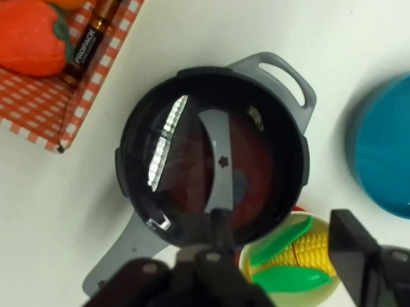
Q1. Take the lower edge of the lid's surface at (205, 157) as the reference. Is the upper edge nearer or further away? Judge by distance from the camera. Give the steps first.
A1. Normal (right, down, forward): x=0.01, y=0.14, z=-0.99
Result: nearer

